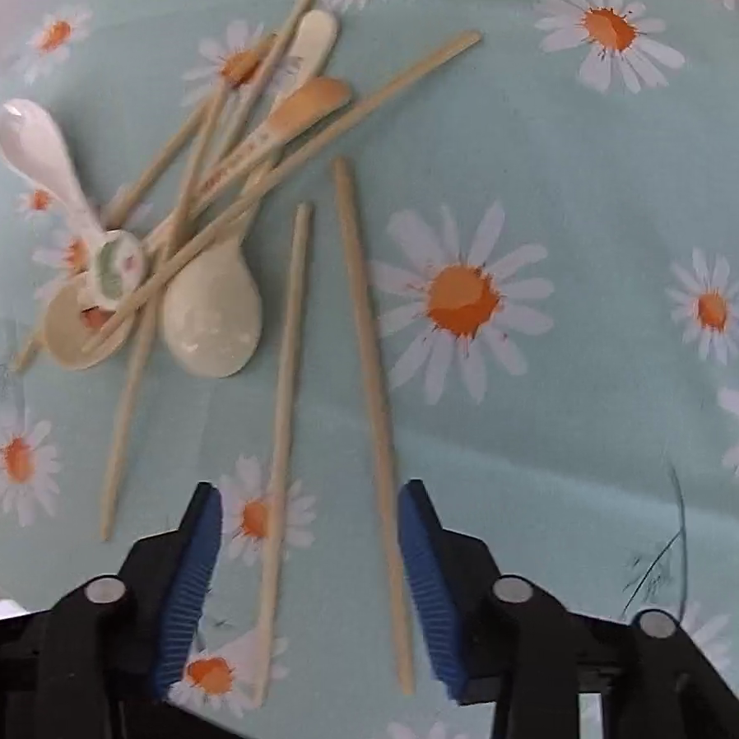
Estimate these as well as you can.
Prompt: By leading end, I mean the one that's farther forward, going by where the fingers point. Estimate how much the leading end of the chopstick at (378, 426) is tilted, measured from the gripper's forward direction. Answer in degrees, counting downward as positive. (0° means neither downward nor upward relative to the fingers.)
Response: -71

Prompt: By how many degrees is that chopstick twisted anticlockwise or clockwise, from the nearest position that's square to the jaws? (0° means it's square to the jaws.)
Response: 8° anticlockwise.

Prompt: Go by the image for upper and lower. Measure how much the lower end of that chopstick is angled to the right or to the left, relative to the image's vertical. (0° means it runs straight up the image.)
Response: 7° right.

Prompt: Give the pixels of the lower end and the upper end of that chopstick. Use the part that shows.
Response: (404, 694) and (338, 157)

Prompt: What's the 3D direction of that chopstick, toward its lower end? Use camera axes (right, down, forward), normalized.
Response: x=0.13, y=0.99, z=-0.06

